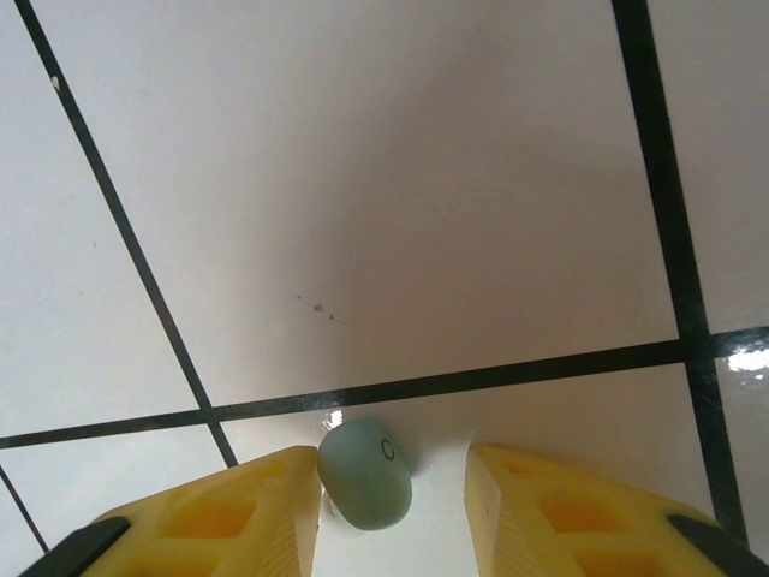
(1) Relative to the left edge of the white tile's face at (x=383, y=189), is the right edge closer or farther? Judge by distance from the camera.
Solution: closer
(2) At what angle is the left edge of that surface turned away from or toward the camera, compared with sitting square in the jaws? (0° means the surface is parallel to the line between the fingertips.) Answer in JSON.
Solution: {"direction": "away", "degrees": 20}
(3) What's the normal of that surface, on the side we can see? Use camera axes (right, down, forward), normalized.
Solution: [-0.34, 0.31, -0.89]
